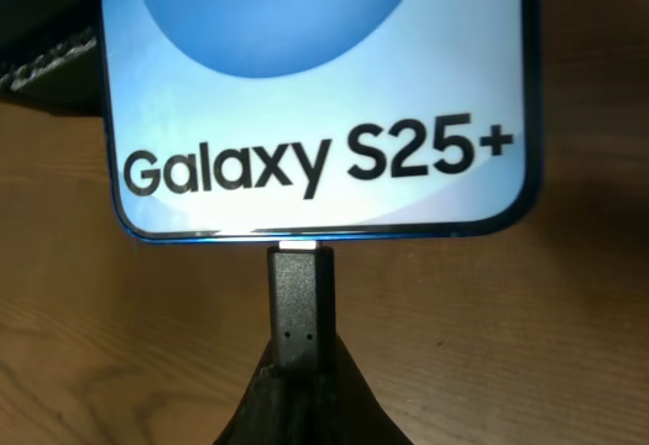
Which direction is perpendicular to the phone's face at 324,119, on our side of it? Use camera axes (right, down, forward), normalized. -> [-0.19, 0.10, -0.98]
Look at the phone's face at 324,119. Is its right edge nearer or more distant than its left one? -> Nearer.
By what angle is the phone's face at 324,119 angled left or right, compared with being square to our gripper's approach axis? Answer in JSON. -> {"direction": "left", "degrees": 16}
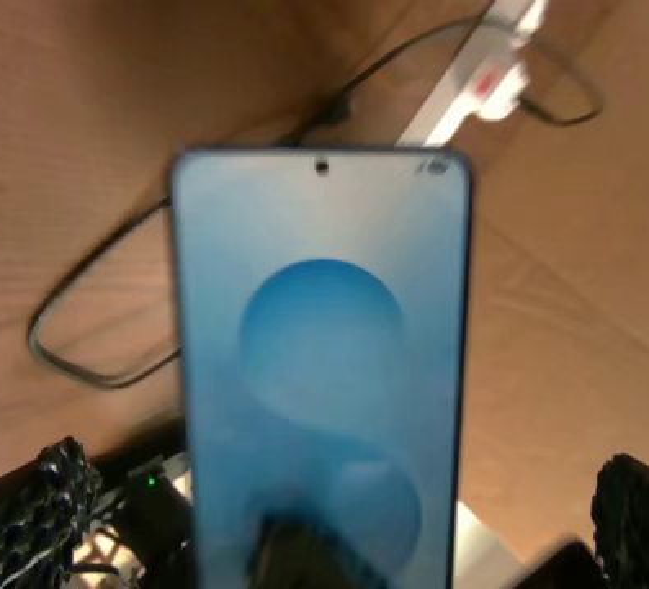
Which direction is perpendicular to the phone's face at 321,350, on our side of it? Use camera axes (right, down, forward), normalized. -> [-0.02, 0.26, -0.97]
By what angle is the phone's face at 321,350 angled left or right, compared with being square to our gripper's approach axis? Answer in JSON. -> {"direction": "right", "degrees": 1}
